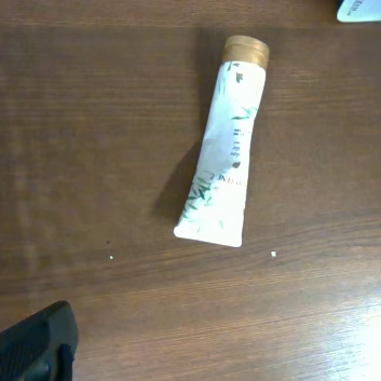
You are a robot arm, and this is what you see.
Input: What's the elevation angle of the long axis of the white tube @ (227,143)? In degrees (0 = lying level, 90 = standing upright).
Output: 5°
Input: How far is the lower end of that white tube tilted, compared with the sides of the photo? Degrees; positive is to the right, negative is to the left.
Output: -11
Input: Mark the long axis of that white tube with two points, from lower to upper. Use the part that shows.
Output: (208,242) and (248,37)
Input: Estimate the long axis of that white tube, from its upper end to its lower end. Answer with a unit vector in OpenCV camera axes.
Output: (-0.19, 0.98, 0.03)
